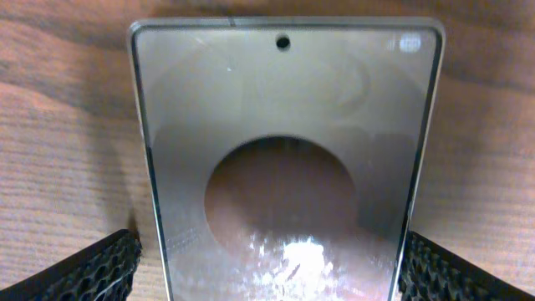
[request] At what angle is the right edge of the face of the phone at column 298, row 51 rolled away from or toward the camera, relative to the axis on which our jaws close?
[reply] 1° away
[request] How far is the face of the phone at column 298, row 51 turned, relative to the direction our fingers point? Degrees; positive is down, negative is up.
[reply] -10
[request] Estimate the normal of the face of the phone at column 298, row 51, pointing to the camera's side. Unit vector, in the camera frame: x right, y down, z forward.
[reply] (0.01, 0.27, -0.96)
